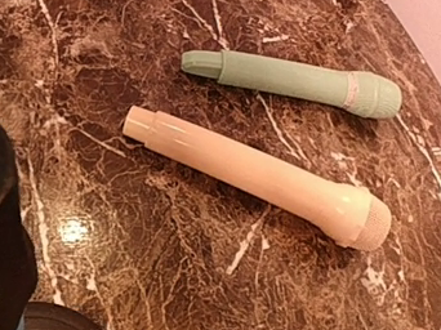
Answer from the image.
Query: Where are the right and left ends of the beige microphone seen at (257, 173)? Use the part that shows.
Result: (387, 234) and (126, 117)
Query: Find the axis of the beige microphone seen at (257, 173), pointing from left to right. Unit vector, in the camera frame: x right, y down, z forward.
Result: (0.92, 0.39, 0.06)
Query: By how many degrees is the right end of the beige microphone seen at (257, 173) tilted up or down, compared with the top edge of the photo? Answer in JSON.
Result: {"direction": "down", "degrees": 24}
